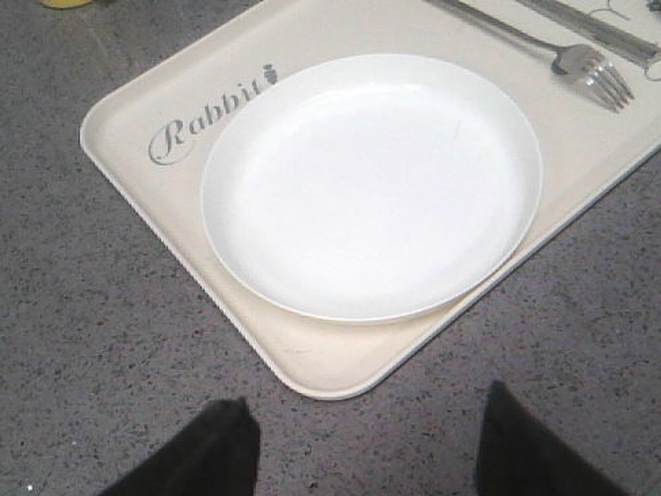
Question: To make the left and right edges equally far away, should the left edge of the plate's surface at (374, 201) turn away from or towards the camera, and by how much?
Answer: Turn it 8° towards the camera

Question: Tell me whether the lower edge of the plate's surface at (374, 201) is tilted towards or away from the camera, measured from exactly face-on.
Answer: Towards

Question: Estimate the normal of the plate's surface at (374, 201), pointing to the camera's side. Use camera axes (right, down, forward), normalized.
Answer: (-0.16, -0.56, -0.81)

